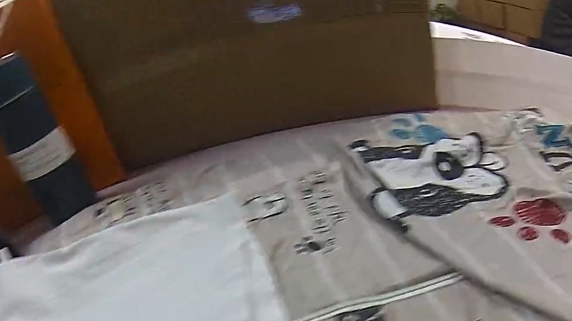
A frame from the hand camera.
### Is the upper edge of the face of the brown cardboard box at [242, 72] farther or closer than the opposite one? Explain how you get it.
Normal (right, down, forward): (0.13, 0.40, -0.91)
Result: closer

